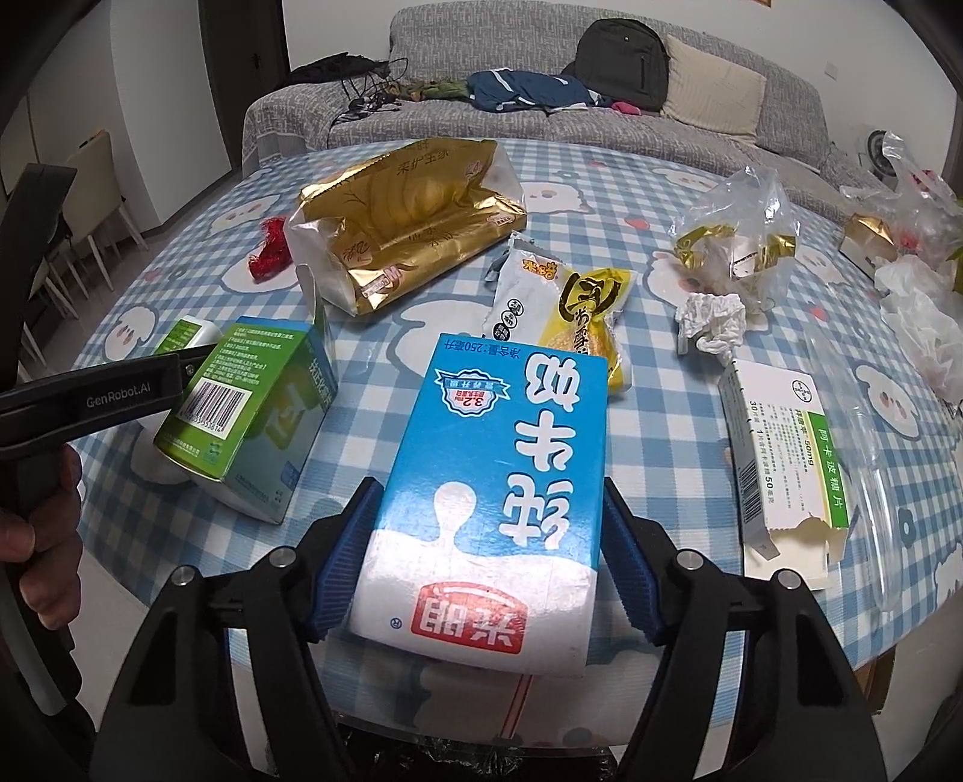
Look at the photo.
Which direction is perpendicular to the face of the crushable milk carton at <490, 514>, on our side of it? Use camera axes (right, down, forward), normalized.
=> (-0.03, -0.59, -0.81)
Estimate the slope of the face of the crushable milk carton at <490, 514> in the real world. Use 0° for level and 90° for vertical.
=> 0 deg
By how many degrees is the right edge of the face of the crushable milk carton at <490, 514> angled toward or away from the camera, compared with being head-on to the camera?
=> Toward the camera by 1 deg
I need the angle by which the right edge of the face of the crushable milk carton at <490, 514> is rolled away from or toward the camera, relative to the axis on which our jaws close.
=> Toward the camera by 1 deg
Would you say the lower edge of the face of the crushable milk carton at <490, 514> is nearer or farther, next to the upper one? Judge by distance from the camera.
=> Nearer
